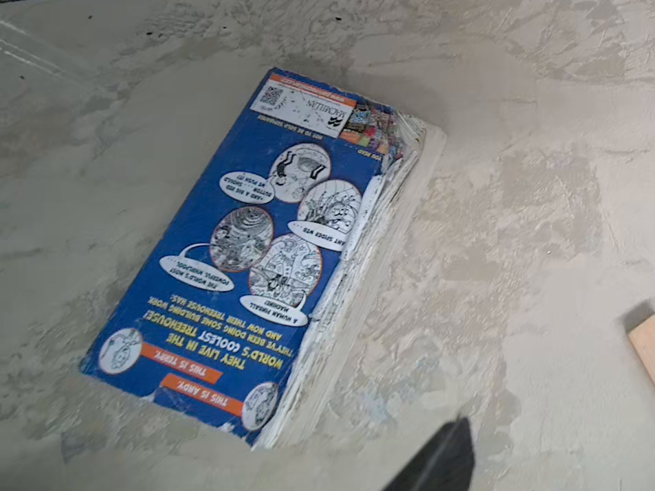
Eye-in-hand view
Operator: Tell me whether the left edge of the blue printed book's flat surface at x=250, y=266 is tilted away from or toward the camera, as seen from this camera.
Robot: away
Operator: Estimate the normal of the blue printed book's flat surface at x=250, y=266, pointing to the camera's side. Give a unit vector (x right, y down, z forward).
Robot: (-0.49, -0.18, -0.85)
